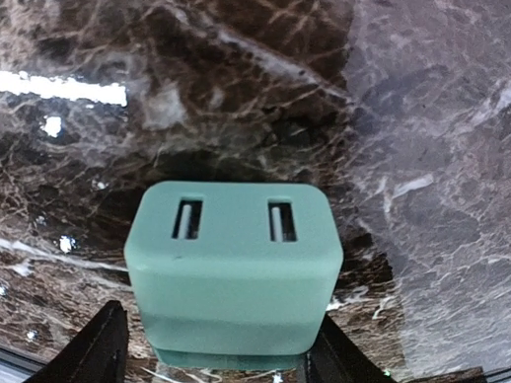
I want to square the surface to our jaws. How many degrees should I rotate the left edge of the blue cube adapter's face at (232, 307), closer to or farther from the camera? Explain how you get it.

Normal (right, down, forward): (0.05, 0.55, -0.83)
Line between the fingertips: (0.99, -0.01, 0.12)
Result: Turn it 3 deg closer to the camera.

